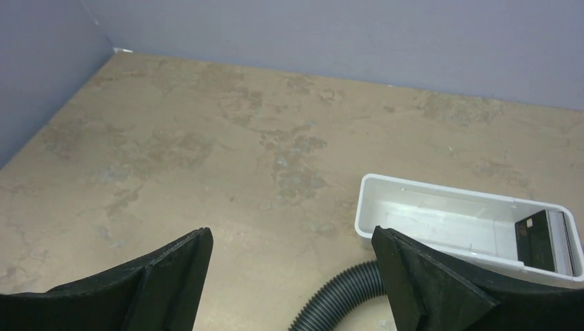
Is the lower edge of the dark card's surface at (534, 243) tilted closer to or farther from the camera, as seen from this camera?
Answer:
Closer to the camera
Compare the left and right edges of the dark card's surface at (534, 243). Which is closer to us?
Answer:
The right edge
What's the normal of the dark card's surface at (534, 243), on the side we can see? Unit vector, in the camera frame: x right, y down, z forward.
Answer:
x=-0.94, y=-0.33, z=0.02
